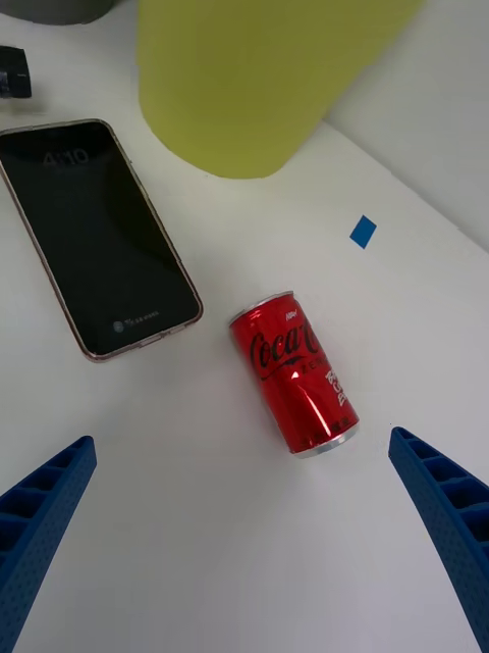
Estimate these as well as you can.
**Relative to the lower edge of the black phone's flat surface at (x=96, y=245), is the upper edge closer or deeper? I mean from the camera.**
deeper

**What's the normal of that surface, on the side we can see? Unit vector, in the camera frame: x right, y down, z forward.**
x=0.36, y=-0.33, z=-0.87

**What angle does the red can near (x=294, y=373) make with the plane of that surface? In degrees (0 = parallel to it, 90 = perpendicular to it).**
1 deg

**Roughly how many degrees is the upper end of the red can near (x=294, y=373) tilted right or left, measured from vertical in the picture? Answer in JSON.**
{"direction": "left", "degrees": 24}

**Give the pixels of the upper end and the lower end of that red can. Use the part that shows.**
(x=261, y=301) and (x=328, y=449)

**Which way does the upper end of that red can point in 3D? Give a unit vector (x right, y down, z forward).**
x=-0.40, y=-0.90, z=0.14

